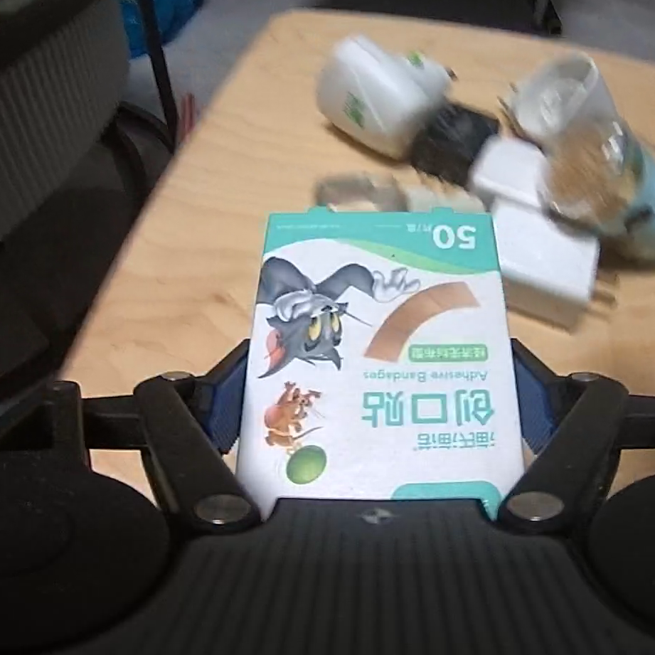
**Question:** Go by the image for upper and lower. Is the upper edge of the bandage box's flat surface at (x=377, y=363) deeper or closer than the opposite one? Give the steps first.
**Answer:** Normal (right, down, forward): [-0.08, -0.47, -0.88]
Result: deeper

